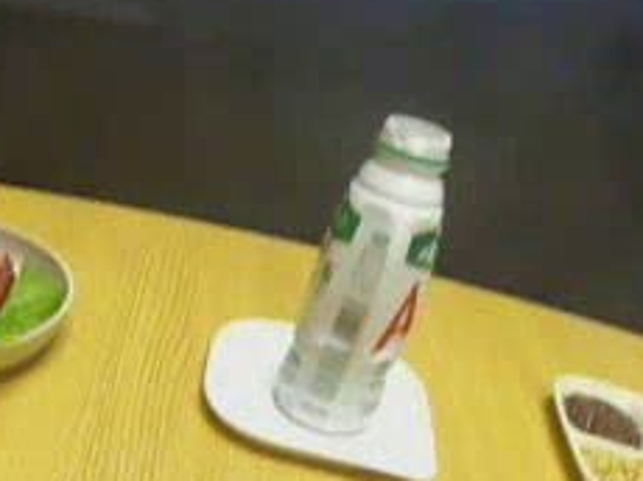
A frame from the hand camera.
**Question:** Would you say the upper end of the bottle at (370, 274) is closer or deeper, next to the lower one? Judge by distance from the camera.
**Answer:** closer

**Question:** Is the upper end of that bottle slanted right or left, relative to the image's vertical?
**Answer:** right

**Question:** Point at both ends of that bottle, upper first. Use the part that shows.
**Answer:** (419, 118) and (314, 429)

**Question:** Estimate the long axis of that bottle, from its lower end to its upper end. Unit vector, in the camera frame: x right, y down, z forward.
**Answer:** x=0.26, y=-0.93, z=-0.26

